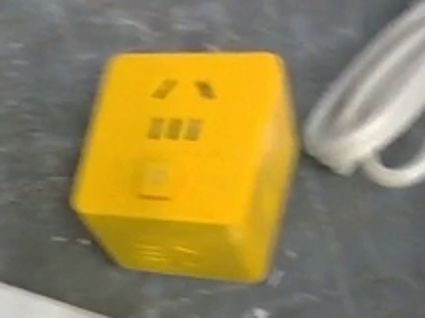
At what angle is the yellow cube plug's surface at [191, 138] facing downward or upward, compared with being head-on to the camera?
28 degrees up
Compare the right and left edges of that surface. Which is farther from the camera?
left
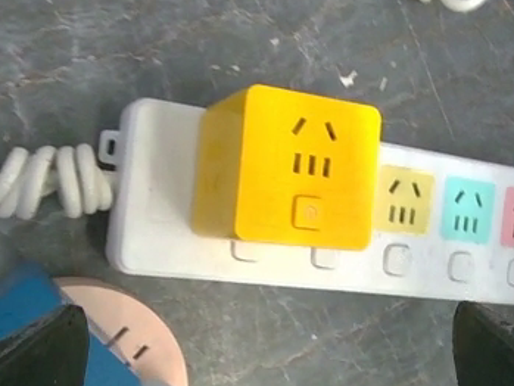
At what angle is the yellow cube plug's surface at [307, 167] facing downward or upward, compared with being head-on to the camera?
5 degrees up
